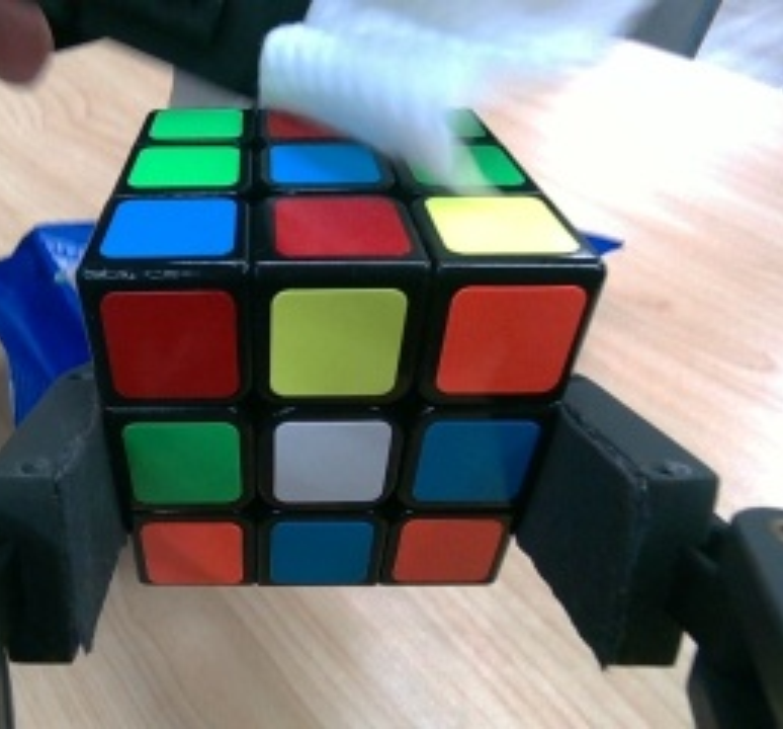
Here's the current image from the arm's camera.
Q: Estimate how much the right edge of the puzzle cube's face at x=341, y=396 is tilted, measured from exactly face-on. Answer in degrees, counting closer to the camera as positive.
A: -7
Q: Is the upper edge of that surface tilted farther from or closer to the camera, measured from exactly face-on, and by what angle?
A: 35 deg closer to the camera.
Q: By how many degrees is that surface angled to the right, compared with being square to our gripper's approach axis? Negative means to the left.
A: 0
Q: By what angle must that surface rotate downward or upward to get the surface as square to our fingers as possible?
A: Turn it 14 deg upward.
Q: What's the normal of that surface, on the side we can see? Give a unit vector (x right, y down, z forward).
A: x=0.16, y=0.53, z=-0.83
